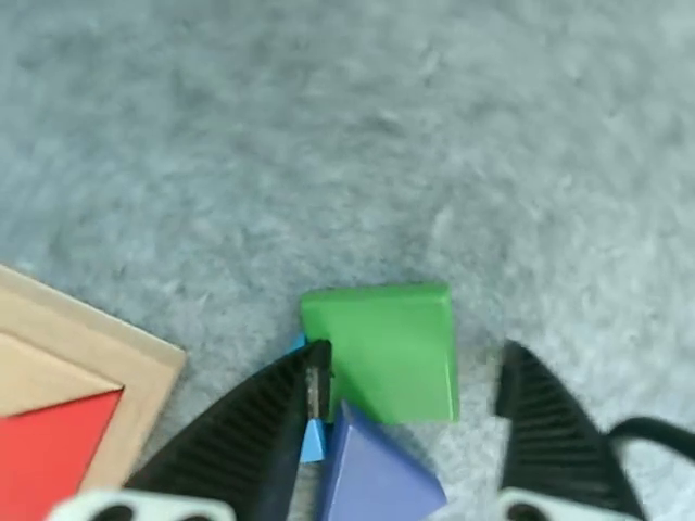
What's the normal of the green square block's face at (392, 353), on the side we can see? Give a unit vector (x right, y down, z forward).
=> x=-0.12, y=0.37, z=-0.92
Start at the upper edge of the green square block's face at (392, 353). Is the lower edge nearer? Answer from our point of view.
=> no
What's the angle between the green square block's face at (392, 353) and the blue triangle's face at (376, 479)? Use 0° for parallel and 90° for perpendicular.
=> 8°
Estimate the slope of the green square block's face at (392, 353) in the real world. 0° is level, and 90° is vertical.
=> 5°
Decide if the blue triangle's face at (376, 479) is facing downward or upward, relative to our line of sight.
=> down
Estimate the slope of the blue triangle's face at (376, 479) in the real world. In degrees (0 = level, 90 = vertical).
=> 3°
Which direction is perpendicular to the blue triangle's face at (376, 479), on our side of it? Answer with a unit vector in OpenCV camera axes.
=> x=0.01, y=0.37, z=-0.93
